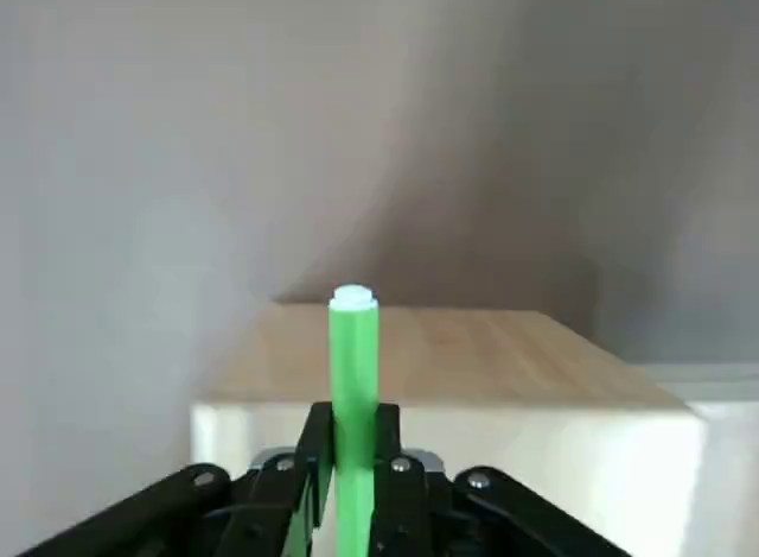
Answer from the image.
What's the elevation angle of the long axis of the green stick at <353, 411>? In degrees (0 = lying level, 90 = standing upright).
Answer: 3°.
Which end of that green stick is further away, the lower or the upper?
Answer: The lower end.
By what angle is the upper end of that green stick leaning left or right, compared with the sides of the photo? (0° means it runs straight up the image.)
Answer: 1° left.
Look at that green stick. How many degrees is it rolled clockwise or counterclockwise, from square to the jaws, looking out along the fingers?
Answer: 0°.
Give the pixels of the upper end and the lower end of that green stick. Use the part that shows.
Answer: <351, 285> and <356, 556>
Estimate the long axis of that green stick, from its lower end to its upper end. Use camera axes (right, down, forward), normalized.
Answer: x=-0.01, y=-0.99, z=-0.13
